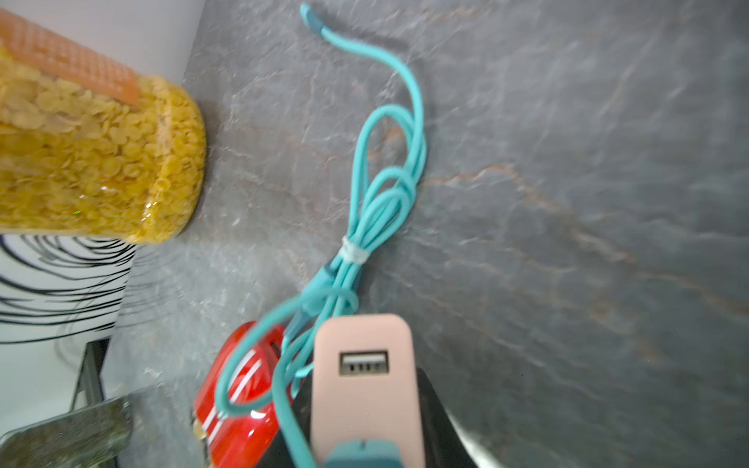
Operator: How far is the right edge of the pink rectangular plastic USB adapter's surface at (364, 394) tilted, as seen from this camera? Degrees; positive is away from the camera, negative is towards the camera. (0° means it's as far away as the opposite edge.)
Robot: 0
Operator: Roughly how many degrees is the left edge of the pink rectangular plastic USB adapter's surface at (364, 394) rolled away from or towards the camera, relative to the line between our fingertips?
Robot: 0 degrees
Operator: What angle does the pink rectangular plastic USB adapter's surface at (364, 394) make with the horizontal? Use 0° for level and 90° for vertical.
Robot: 39 degrees
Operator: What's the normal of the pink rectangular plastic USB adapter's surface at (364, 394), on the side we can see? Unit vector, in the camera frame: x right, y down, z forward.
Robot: [0.03, -0.43, -0.90]
